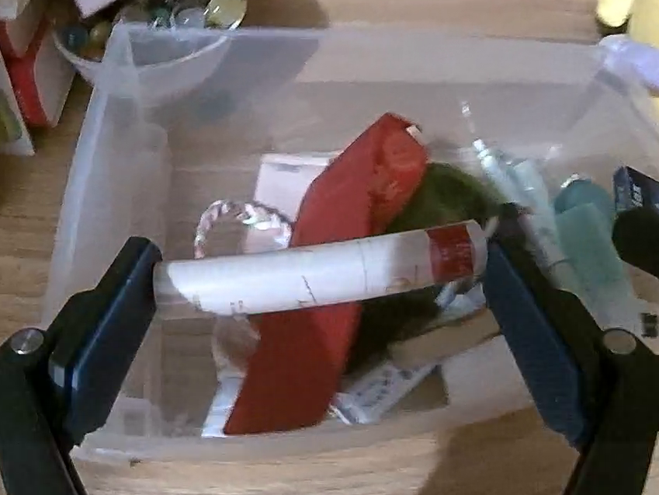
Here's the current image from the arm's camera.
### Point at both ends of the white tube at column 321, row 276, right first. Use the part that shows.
column 486, row 246 and column 154, row 292

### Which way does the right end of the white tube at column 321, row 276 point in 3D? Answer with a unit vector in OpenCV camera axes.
x=0.98, y=-0.14, z=0.11

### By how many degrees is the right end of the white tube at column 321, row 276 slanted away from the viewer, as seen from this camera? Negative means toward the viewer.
6

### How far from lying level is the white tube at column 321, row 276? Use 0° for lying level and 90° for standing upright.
5 deg.

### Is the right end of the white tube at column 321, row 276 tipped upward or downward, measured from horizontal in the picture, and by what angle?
Upward by 8 deg.

